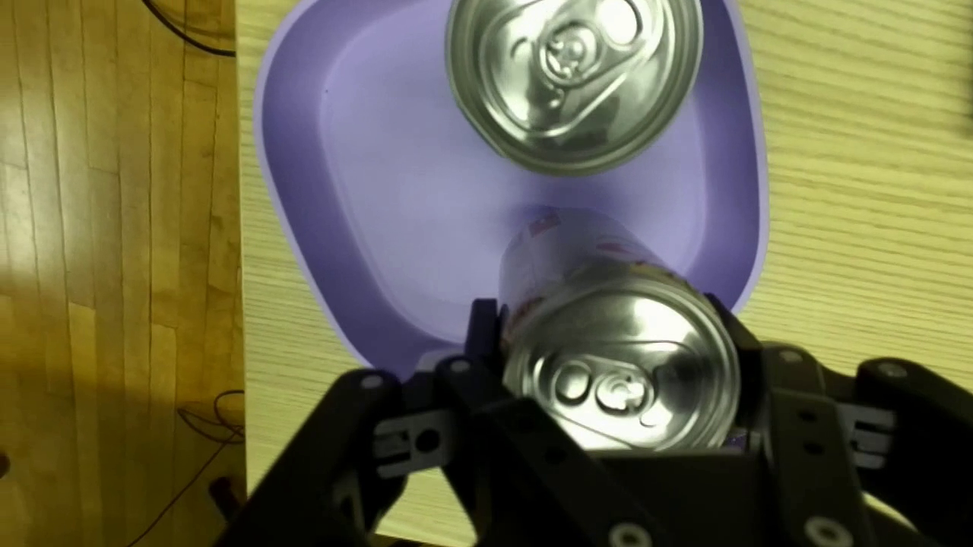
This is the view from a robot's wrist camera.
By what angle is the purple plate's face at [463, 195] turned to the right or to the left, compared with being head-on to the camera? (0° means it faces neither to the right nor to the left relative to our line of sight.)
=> Left by 7 degrees
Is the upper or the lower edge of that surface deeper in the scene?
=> Lower
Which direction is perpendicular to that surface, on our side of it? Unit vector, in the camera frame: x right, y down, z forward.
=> (-0.07, 0.40, -0.92)
